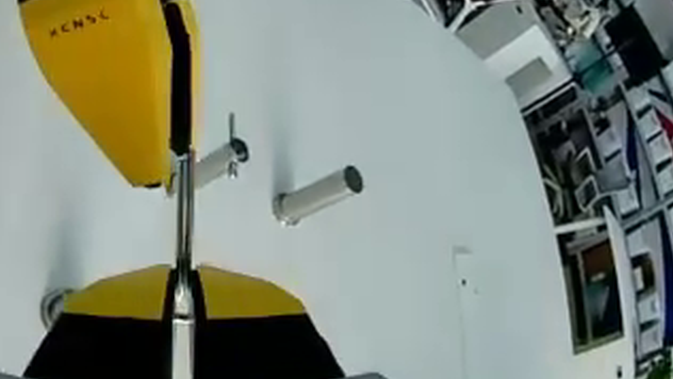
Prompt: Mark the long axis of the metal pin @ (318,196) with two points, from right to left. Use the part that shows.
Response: (360,175) and (275,215)

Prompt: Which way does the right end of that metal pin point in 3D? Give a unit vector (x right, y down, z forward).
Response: (0.75, -0.34, -0.56)

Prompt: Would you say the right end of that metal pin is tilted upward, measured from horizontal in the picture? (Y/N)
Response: Y

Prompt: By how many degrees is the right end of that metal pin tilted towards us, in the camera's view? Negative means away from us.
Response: 37

